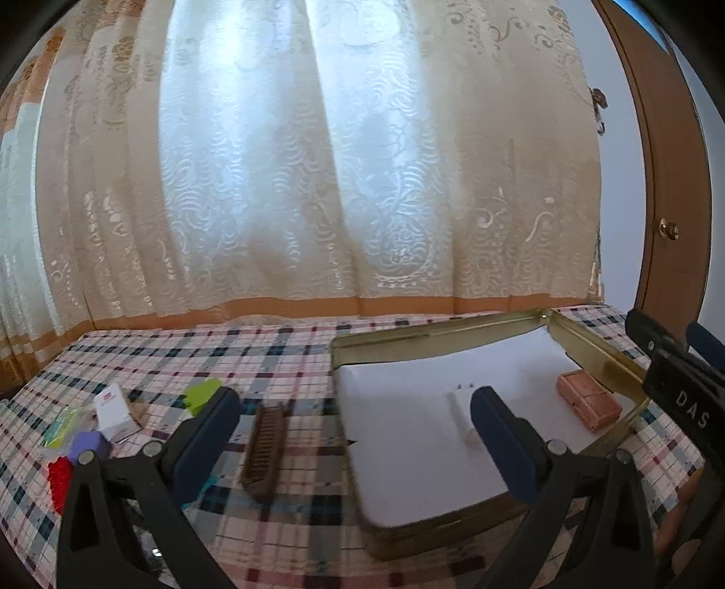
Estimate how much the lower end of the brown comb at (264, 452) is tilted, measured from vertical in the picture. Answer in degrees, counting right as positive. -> -11
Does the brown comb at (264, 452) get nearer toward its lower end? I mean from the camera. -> Yep
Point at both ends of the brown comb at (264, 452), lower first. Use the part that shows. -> (256, 501) and (274, 402)
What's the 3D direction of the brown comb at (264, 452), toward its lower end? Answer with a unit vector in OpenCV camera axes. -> x=0.12, y=0.31, z=-0.94
